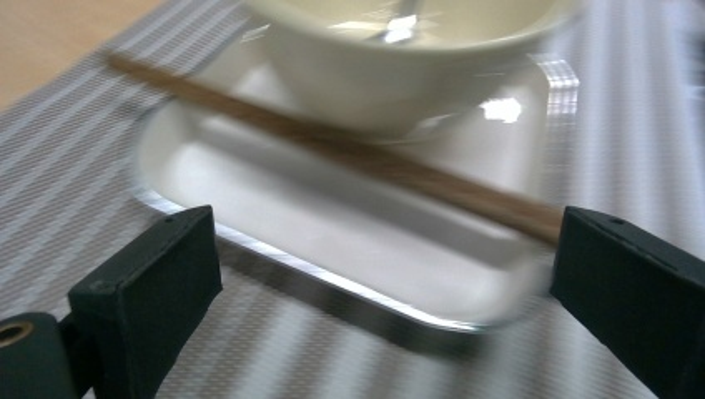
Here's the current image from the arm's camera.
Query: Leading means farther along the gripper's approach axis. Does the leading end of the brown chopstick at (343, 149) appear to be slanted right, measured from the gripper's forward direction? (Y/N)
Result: N
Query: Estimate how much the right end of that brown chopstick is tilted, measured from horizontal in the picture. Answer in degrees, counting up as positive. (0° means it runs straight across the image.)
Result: -21
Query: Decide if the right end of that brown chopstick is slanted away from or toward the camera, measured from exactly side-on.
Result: Toward
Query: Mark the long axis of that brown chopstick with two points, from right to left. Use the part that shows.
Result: (562, 232) and (104, 58)
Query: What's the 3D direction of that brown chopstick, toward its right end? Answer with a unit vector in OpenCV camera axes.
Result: (0.91, 0.37, -0.20)
